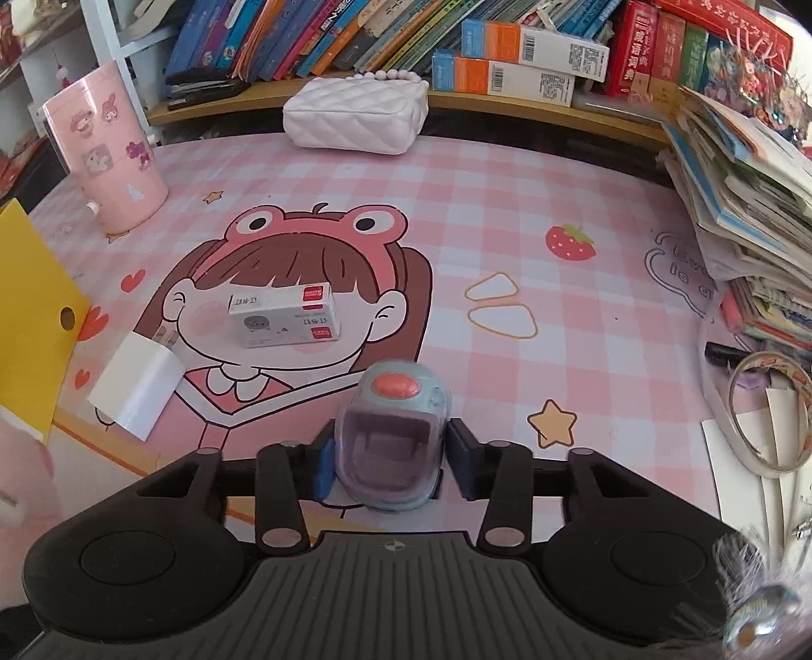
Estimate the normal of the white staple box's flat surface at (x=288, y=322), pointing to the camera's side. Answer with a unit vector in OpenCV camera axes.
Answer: (0.09, 0.74, -0.67)
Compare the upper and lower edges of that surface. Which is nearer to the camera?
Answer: the upper edge
